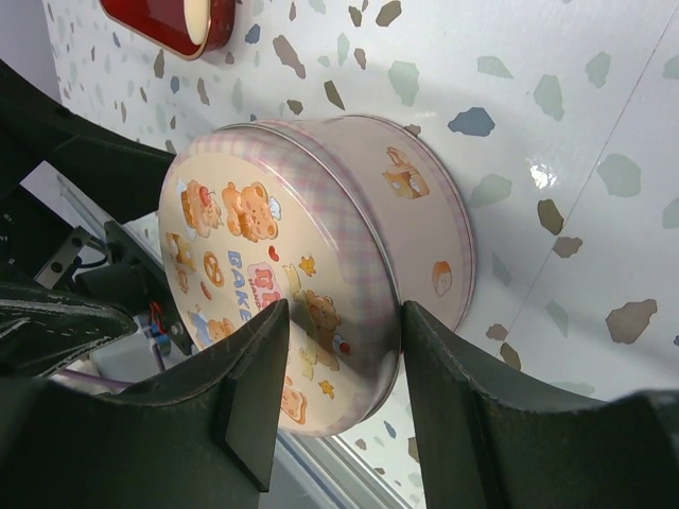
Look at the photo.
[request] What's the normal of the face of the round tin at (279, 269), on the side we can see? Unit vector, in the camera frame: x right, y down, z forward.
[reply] (-0.65, 0.30, -0.70)
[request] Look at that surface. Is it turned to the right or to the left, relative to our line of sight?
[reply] to the left
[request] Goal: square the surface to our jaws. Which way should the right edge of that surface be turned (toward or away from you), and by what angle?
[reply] turn it 40 degrees away from me
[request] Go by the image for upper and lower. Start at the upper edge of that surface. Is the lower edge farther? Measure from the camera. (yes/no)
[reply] yes
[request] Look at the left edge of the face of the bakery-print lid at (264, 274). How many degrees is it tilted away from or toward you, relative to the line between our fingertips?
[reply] 40 degrees away from me
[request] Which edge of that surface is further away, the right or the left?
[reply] the left edge
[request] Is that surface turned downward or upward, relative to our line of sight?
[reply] downward
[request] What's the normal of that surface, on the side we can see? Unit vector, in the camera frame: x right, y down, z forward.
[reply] (-0.65, 0.30, -0.69)
